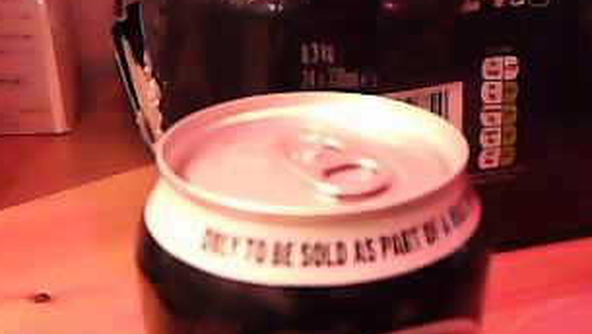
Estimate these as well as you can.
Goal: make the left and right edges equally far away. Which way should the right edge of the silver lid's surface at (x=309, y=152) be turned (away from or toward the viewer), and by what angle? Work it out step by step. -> Normal (right, down, forward): x=0.01, y=-0.89, z=-0.46
Result: Turn it toward the viewer by 3 deg.
